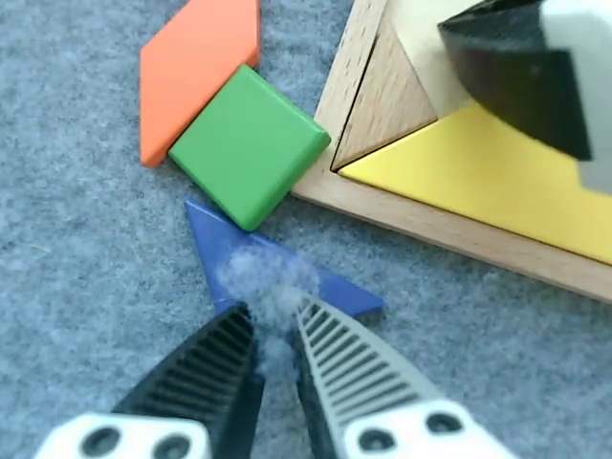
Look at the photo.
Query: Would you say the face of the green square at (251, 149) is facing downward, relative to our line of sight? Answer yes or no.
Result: No.
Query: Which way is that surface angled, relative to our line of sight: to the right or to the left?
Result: Left.
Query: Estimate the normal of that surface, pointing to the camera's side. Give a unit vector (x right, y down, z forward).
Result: (-0.30, -0.08, -0.95)
